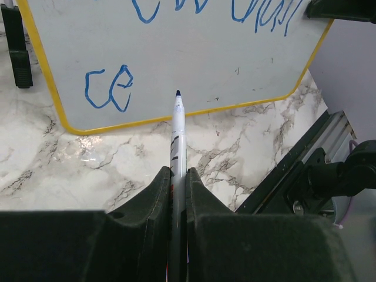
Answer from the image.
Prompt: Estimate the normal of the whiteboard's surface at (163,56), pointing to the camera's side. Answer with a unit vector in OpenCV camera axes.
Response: [0.39, 0.70, -0.60]

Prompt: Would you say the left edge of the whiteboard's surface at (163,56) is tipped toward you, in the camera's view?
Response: yes

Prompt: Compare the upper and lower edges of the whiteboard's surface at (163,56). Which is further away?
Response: lower

